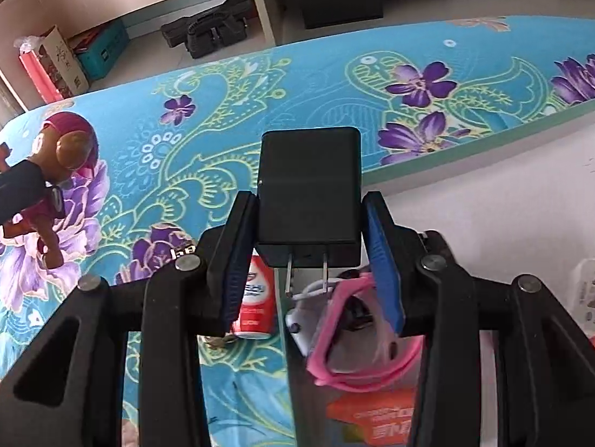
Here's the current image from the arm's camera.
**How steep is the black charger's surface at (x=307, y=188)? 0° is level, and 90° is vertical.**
10°

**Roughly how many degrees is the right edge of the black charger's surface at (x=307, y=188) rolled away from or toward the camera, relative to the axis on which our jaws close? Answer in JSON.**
{"direction": "toward", "degrees": 6}

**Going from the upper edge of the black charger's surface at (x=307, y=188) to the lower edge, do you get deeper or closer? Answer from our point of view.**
closer

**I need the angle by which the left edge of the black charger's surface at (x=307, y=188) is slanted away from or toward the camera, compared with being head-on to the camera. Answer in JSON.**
{"direction": "away", "degrees": 6}

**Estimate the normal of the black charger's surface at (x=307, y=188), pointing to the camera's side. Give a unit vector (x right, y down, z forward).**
[-0.11, -0.32, -0.94]

